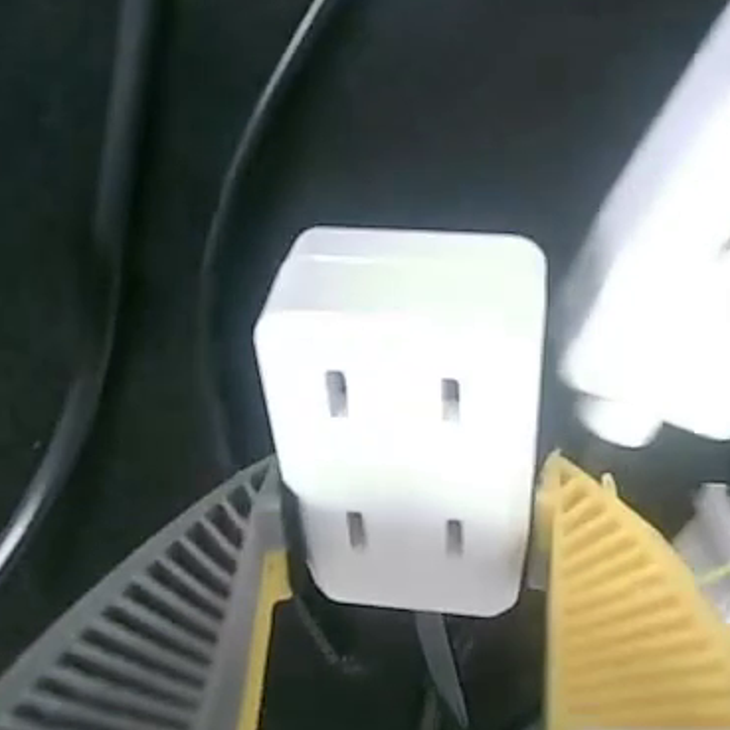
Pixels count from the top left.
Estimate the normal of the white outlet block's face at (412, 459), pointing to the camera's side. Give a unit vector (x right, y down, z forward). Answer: [-0.20, 0.63, -0.75]
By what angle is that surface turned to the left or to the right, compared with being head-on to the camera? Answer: 13 deg left.
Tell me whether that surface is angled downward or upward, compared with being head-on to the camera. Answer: Down.
